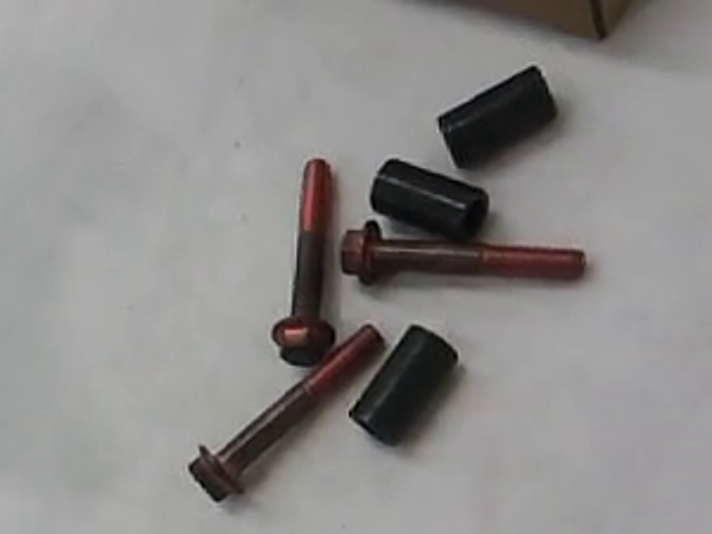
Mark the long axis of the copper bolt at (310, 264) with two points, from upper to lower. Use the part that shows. (321, 159) and (301, 364)
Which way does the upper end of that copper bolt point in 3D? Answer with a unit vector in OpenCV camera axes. x=0.06, y=-0.81, z=0.58
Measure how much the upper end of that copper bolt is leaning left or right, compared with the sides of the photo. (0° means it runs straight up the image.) 6 deg right
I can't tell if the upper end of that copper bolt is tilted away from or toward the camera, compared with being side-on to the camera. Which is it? away from the camera
